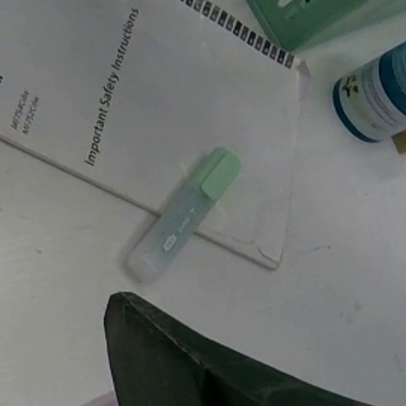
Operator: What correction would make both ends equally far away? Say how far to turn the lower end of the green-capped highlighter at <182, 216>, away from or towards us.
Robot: turn it away from us by 34 degrees
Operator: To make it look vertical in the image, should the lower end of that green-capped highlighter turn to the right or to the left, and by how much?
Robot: turn it to the right by 37 degrees
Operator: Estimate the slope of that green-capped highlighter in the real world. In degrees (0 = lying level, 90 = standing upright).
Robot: 6 degrees
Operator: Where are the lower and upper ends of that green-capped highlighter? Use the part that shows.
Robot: <137, 277> and <231, 151>
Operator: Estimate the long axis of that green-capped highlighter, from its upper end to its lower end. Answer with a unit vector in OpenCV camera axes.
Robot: [-0.46, 0.67, -0.58]
